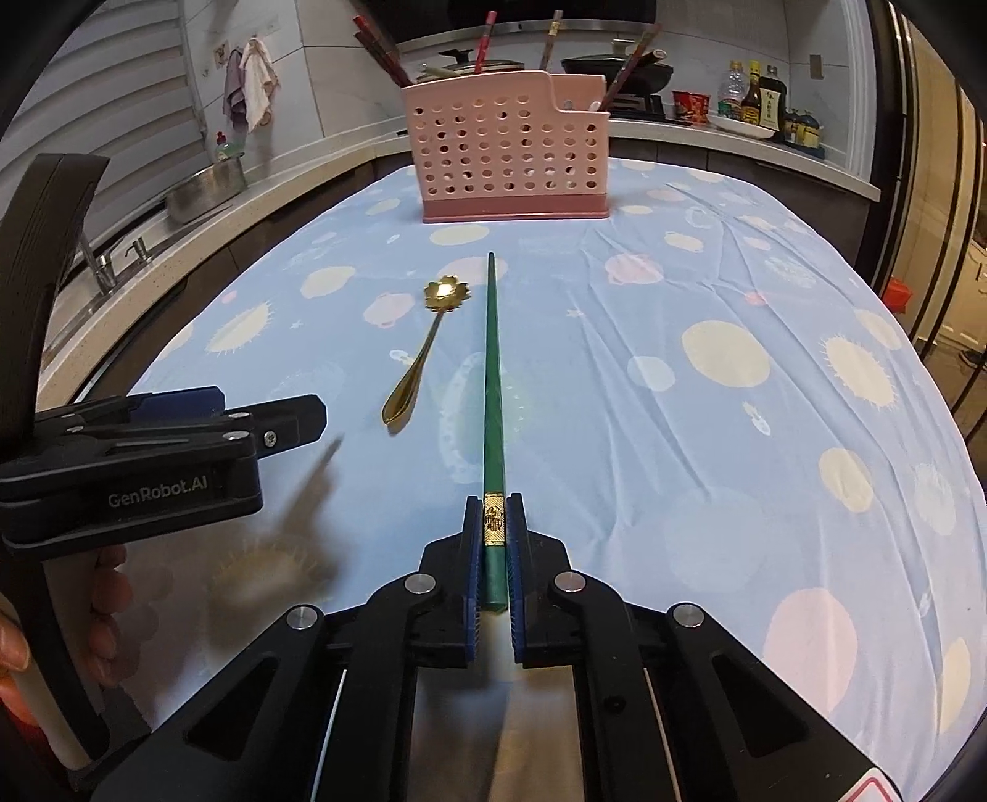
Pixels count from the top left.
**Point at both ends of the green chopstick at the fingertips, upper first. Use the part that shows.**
490,252 and 495,611

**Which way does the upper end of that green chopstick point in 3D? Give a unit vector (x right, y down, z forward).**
[-0.01, -0.69, 0.72]

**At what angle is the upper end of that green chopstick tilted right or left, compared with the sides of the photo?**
1 deg left.

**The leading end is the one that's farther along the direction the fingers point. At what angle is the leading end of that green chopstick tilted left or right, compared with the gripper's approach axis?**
1 deg left.

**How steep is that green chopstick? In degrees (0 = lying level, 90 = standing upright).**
2 deg.

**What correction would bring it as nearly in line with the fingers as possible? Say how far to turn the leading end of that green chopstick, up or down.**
Turn it 31 deg down.

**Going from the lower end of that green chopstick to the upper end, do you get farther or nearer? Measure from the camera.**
Farther.

